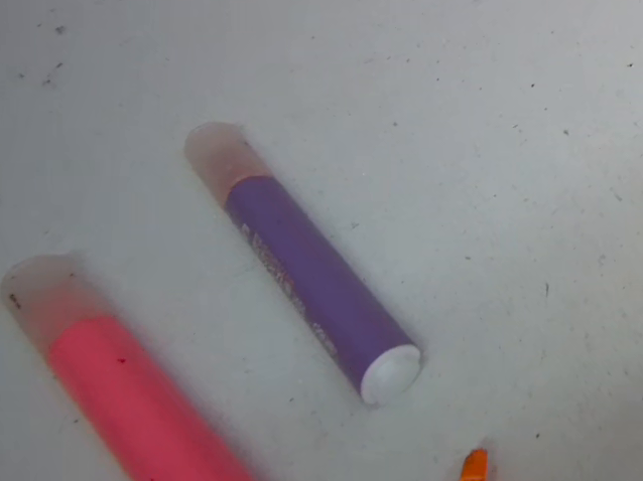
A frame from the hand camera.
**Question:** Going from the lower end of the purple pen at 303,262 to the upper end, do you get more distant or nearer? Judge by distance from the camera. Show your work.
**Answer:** Ends: upper 196,129; lower 405,390
Axis, lower to upper (right, down, forward): [-0.44, -0.55, 0.71]
Result: more distant

